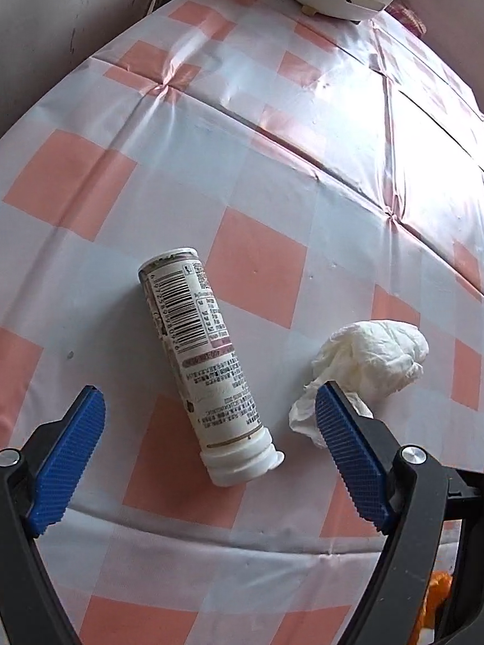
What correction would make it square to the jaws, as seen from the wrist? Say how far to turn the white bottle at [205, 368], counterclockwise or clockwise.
Turn it 24° clockwise.
